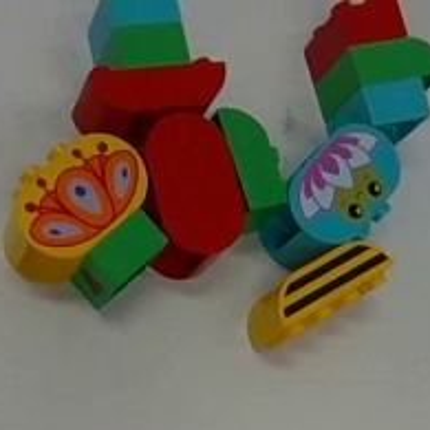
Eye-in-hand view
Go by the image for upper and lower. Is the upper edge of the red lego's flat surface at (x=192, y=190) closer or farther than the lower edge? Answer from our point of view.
farther
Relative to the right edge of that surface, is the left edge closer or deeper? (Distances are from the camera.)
closer
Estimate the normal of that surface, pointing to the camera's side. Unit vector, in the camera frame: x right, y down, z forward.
(0.38, -0.41, -0.83)
